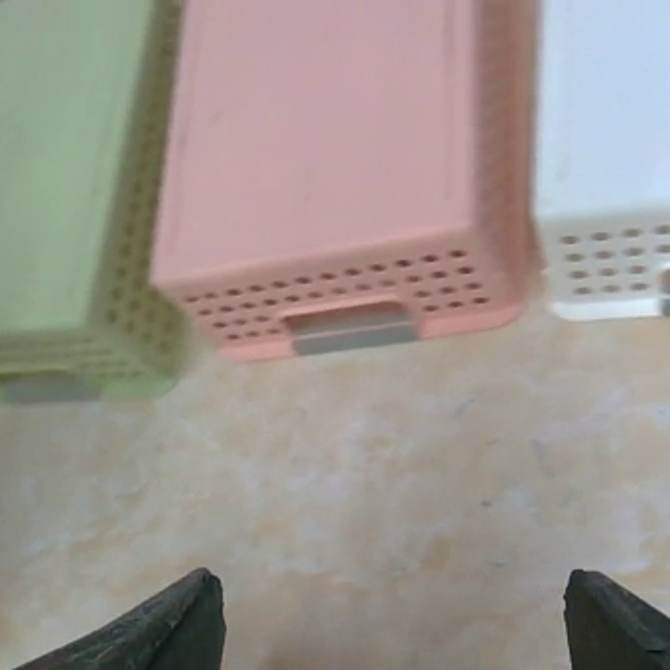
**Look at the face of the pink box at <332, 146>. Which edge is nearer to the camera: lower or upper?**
Lower.

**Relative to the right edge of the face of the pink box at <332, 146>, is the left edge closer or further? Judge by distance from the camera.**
Further.

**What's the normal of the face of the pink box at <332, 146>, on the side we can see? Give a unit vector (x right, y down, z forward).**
[-0.42, -0.40, -0.82]

